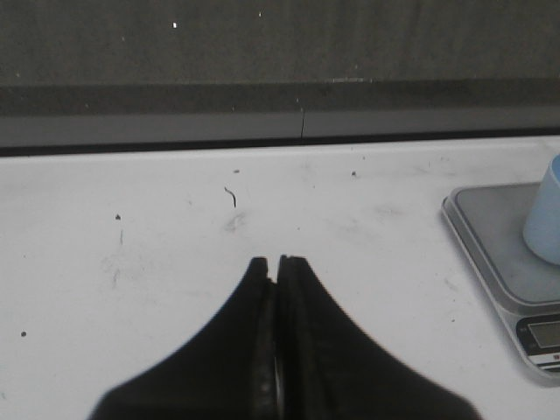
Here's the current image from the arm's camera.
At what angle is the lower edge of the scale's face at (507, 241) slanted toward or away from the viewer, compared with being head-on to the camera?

toward by 44°

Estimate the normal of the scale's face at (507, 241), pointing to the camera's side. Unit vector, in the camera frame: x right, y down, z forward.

[0.04, -0.68, -0.73]

